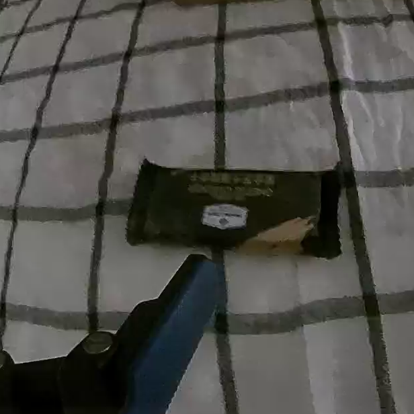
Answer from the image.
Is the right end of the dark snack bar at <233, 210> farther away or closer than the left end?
closer
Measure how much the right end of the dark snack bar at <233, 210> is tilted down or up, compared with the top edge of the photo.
3 degrees down
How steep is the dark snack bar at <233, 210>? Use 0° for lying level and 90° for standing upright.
0 degrees
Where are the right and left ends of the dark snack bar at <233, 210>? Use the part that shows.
<340, 215> and <127, 203>
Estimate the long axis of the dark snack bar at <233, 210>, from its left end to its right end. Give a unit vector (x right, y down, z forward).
[0.93, 0.05, -0.35]
